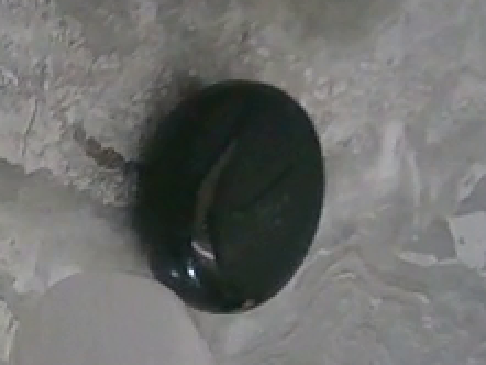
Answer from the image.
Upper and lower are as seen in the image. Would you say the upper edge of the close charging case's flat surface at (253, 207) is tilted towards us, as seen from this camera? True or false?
true

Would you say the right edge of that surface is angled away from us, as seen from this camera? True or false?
true

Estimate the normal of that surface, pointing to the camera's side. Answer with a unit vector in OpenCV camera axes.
(0.74, 0.13, -0.66)

